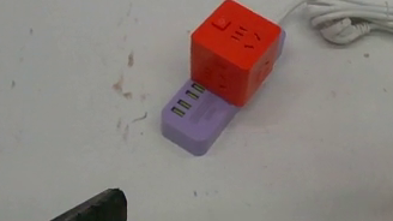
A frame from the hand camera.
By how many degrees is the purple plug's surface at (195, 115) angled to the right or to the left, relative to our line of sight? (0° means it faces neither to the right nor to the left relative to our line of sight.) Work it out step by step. Normal (right, down, forward): [0.00, -0.46, -0.89]
Result: 0°
